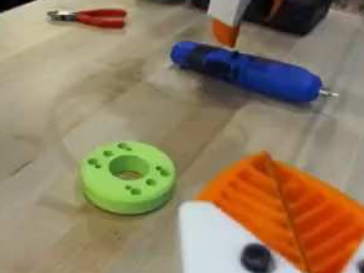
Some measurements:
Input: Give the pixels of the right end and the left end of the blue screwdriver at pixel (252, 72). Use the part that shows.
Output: (336, 98) and (171, 48)
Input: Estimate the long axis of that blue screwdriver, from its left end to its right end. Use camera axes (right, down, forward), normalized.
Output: x=0.87, y=0.33, z=-0.36
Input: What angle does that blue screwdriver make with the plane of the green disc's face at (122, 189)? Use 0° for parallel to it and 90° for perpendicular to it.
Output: 1 deg
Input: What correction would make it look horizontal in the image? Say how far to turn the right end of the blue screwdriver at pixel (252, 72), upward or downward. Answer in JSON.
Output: {"turn": "up", "degrees": 17}
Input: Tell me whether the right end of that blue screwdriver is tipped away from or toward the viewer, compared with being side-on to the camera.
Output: toward
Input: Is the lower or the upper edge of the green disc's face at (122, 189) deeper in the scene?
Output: upper
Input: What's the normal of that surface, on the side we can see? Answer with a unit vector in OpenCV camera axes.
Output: x=0.10, y=-0.81, z=-0.57
